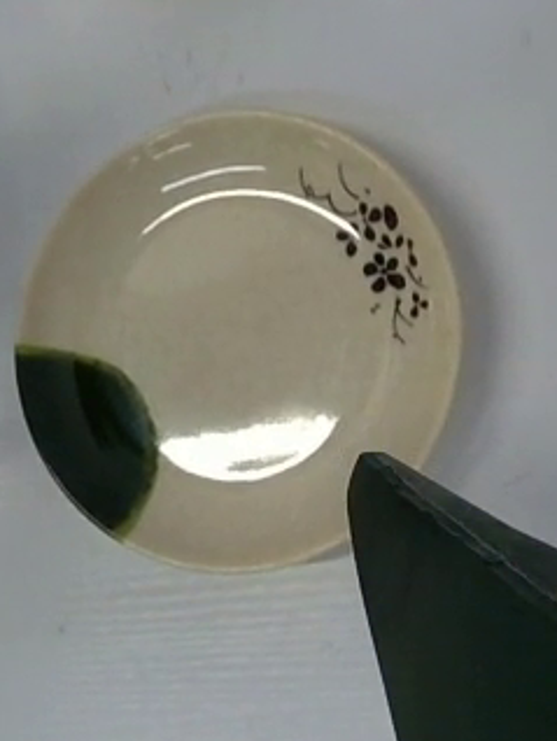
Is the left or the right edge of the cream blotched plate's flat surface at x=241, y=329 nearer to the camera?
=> Right
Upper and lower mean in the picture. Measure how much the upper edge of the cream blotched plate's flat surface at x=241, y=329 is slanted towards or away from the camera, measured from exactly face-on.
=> Away by 6°
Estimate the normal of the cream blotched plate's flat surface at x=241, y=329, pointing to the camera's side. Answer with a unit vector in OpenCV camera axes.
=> x=-0.28, y=-0.07, z=-0.96
